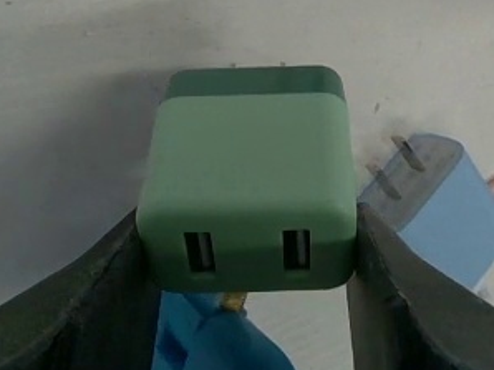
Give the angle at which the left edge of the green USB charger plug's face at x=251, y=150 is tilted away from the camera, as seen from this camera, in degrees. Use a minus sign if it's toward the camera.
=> 4
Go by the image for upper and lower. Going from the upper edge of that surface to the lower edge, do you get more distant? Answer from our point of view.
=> no
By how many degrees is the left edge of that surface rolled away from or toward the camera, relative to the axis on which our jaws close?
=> away from the camera by 1°
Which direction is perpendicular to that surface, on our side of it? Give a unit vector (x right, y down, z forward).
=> x=-0.06, y=-0.63, z=-0.78
